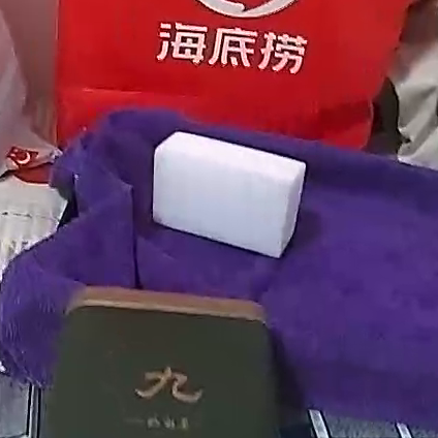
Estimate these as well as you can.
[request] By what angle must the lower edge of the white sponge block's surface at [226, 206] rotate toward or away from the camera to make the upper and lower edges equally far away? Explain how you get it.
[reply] Normal (right, down, forward): [-0.34, 0.39, -0.86]
Result: turn it 23° toward the camera
